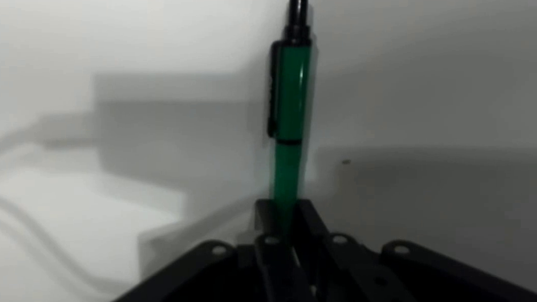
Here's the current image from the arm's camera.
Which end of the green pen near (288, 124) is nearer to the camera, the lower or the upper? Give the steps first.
Ends: upper (293, 0); lower (283, 236)
Axis, lower to upper (right, down, forward): x=0.02, y=-0.95, z=-0.30
Result: Upper
